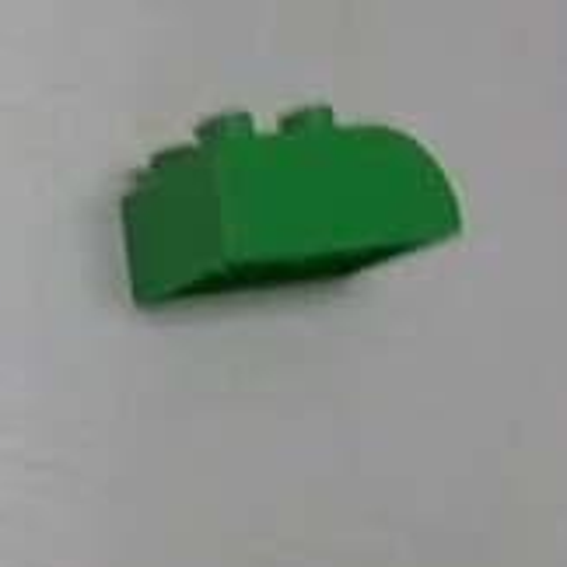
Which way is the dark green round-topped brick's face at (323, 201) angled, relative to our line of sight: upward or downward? Up
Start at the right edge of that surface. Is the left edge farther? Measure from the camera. No
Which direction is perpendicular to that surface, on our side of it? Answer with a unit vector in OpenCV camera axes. (0.52, -0.21, -0.82)
